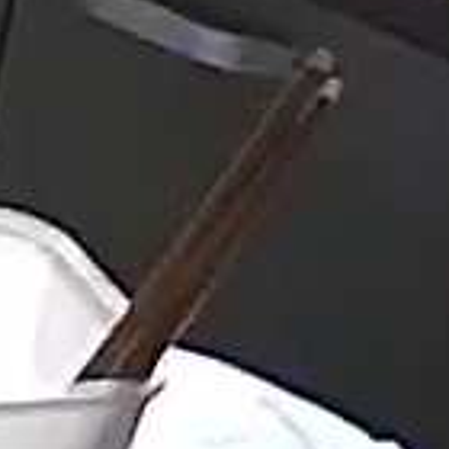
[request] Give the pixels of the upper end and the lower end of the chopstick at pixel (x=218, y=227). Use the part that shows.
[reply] (x=327, y=61) and (x=104, y=390)
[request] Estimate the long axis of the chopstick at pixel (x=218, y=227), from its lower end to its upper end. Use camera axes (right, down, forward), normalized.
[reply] (0.56, -0.78, -0.27)
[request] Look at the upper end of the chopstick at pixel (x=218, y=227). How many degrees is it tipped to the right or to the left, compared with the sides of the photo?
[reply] 34° right
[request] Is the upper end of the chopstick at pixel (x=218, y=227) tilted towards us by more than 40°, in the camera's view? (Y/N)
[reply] N
